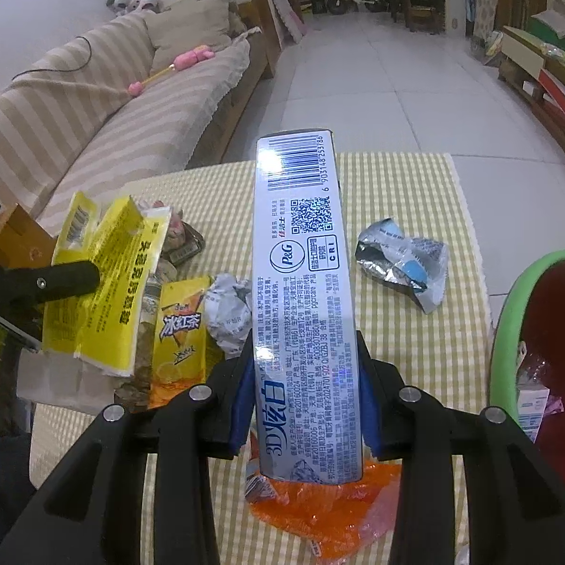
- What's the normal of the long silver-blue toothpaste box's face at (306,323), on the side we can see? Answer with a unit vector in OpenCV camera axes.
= (-0.22, -0.31, -0.93)
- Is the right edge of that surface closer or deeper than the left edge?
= Closer
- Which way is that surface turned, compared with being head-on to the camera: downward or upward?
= Upward
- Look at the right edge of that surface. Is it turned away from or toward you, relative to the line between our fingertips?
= Toward me
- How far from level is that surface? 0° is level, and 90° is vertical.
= 11°
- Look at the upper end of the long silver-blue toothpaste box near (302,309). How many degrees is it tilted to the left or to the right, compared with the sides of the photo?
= To the left by 3°
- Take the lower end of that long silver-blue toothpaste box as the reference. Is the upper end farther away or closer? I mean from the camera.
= Farther away
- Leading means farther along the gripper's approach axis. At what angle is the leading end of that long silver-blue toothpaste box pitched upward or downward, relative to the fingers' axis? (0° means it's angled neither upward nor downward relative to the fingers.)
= Upward by 54°
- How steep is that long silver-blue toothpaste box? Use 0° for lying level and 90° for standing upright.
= 10°
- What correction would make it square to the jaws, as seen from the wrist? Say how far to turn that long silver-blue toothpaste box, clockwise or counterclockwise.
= Turn it clockwise by 3°
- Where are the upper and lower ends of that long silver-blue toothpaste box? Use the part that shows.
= (295,129) and (311,487)
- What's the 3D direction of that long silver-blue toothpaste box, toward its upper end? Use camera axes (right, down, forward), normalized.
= (-0.02, -0.95, 0.32)
